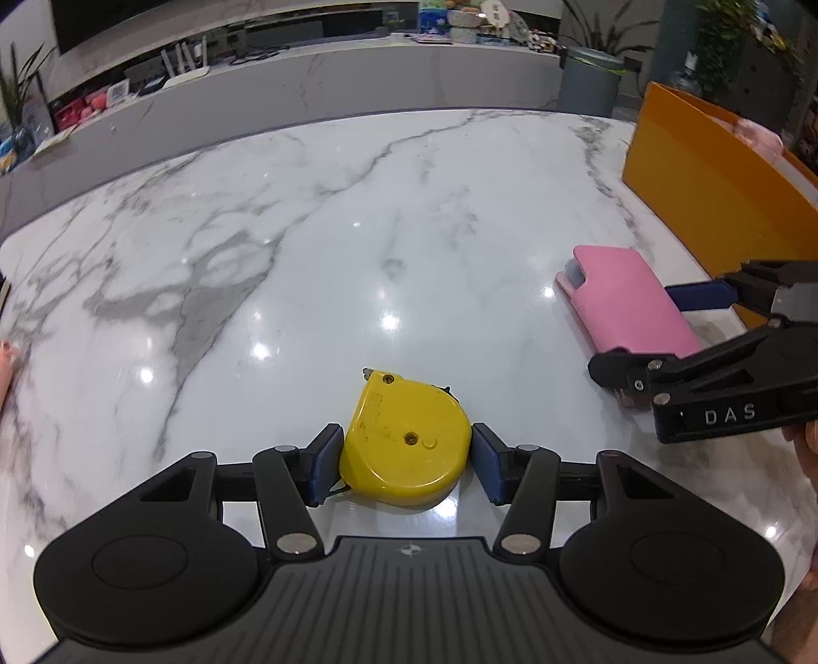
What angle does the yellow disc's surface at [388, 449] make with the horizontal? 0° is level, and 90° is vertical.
3 degrees.

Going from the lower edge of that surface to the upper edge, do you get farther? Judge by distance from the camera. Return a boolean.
True

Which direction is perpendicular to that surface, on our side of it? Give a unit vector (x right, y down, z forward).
[0.03, -0.65, -0.76]

